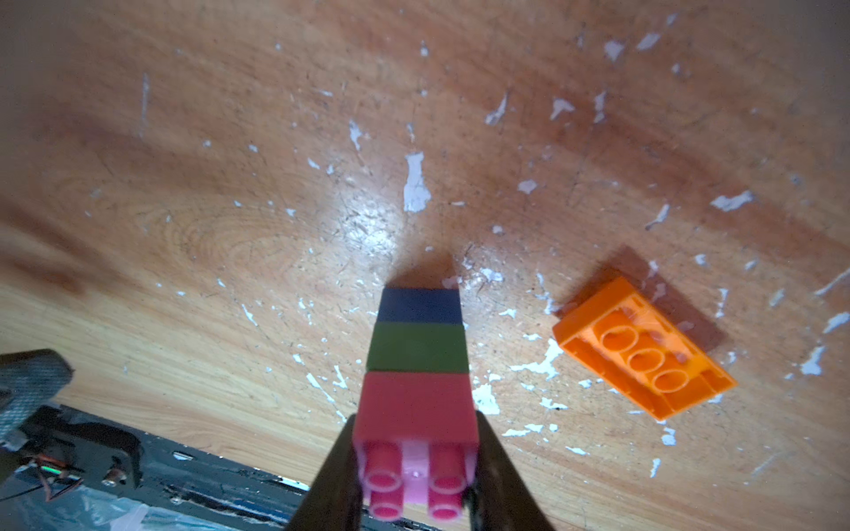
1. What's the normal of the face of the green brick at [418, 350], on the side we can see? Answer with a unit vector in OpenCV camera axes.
x=-0.01, y=-0.85, z=-0.52
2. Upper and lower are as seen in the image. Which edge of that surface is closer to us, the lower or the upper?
Lower
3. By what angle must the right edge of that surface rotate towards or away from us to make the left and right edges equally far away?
Turn it 1 degree away from us
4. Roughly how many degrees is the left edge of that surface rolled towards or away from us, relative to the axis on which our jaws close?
2 degrees away
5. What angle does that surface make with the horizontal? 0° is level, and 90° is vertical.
90 degrees
